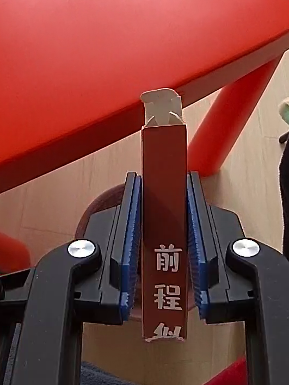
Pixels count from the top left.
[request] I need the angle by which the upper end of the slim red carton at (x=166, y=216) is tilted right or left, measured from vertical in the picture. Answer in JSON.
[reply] {"direction": "none", "degrees": 0}
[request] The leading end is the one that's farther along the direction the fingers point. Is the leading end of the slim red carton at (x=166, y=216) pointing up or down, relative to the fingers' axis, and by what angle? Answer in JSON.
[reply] {"direction": "up", "degrees": 53}
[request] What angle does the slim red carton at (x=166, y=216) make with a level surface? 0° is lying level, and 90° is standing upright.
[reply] 10°
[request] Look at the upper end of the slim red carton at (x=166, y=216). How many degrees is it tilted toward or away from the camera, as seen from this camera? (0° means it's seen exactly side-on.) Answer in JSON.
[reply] {"direction": "away", "degrees": 3}
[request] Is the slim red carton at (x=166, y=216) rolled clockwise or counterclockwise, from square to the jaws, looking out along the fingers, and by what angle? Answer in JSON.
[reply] {"direction": "none", "degrees": 0}
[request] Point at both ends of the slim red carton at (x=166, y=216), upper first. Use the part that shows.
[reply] (x=166, y=88) and (x=165, y=341)
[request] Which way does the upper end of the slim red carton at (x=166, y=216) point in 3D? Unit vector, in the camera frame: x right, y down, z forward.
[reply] x=0.02, y=-0.99, z=0.11
